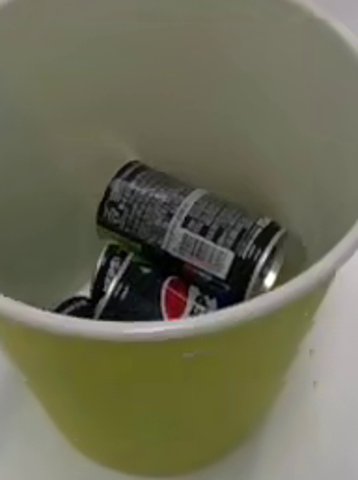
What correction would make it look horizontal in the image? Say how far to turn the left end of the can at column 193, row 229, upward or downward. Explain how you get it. Ends: left column 107, row 188; right column 280, row 271
Result: Turn it downward by 26°
